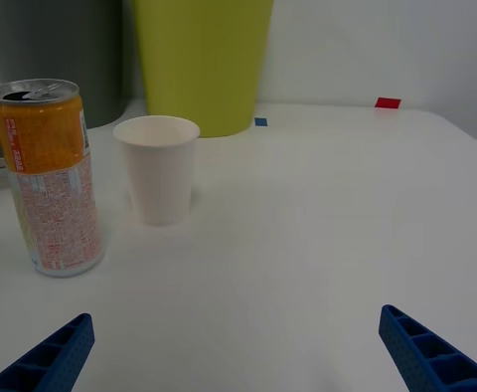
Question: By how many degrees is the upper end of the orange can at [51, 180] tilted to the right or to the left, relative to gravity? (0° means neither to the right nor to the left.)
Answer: 3 degrees right

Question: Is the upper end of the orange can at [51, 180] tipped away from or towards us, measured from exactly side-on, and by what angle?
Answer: 29 degrees towards

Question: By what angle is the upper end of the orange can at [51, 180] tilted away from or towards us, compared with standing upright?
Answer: 1 degree towards

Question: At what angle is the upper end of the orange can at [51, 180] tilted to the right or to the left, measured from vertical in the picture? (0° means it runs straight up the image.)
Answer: 9 degrees left

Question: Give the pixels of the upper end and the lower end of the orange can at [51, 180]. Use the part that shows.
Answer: [36, 80] and [66, 275]

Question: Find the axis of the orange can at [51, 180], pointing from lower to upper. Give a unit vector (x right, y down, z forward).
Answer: x=0.11, y=-0.86, z=-0.49

